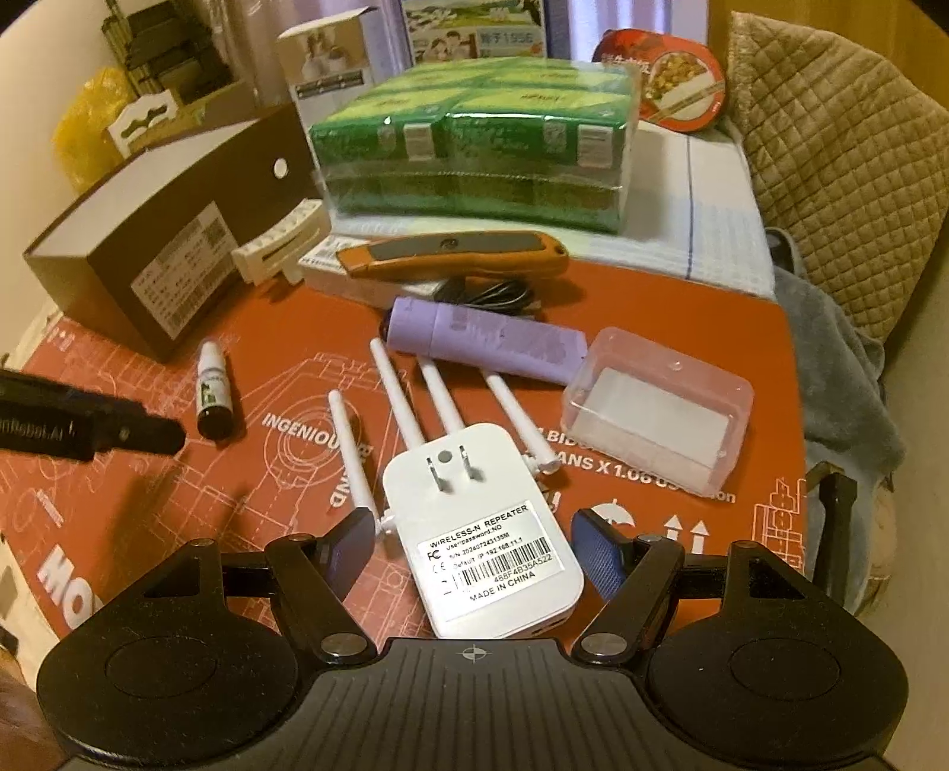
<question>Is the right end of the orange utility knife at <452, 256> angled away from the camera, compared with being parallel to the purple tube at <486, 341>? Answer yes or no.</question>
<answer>No</answer>
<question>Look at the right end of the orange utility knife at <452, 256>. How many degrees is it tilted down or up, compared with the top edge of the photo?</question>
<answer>Up by 2 deg</answer>
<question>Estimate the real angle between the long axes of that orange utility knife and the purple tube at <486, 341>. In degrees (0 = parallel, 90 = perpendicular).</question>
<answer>18 deg</answer>
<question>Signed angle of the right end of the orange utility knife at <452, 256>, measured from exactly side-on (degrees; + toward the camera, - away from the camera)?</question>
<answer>5</answer>
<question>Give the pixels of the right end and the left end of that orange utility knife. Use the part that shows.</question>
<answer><569, 256> and <336, 264></answer>
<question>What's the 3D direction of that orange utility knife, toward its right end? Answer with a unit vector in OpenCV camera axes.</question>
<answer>(1.00, -0.01, -0.04)</answer>
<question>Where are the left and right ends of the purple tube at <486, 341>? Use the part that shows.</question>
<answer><386, 322> and <585, 362></answer>
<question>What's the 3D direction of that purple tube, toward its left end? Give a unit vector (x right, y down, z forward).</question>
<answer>(-0.96, -0.17, -0.21)</answer>
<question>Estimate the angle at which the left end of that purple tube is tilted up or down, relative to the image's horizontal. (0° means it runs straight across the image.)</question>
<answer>Up by 12 deg</answer>
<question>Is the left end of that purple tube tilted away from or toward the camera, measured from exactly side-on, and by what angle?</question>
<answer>Toward the camera by 13 deg</answer>
